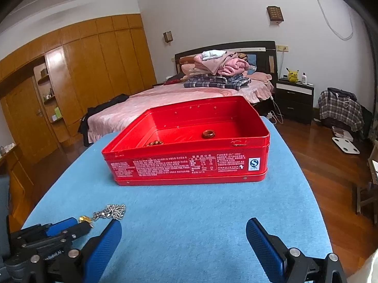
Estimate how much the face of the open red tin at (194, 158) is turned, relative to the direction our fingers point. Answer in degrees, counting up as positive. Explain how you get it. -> Normal (right, down, forward): (-0.14, 0.46, -0.88)
Fingers: (-0.03, -0.05, 1.00)
Result: -25
